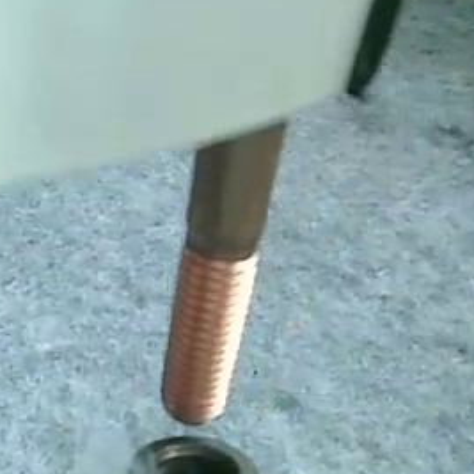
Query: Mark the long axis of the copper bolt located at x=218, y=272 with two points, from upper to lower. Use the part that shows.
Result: x=247, y=115 and x=189, y=424
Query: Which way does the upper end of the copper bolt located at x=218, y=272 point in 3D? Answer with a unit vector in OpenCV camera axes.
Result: x=0.17, y=-0.85, z=-0.50
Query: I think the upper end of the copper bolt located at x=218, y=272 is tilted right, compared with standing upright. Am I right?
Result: Yes
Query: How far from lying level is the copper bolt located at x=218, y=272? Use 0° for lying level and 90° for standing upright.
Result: 74 degrees
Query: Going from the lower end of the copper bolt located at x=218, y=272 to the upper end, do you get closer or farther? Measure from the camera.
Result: Closer
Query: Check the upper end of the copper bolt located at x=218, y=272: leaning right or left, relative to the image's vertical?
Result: Right
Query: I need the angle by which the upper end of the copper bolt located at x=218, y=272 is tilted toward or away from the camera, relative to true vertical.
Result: Away from the camera by 11 degrees
